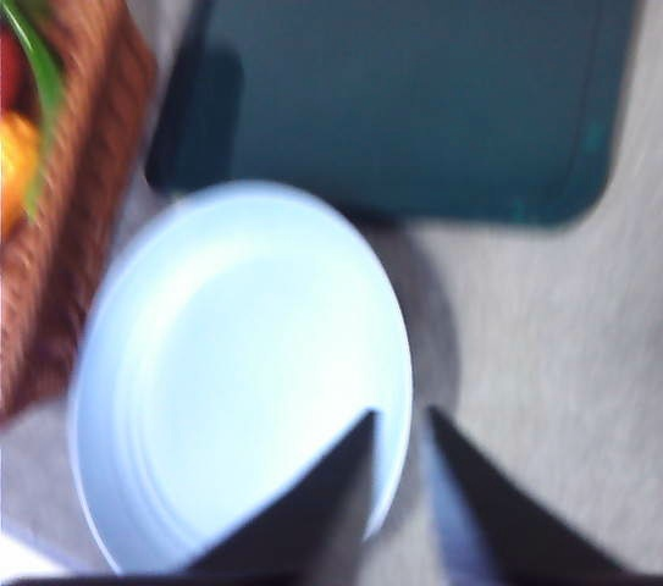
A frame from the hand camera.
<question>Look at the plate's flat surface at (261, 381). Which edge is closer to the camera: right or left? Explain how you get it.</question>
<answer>Normal (right, down, forward): x=-0.55, y=-0.18, z=-0.81
Result: right</answer>
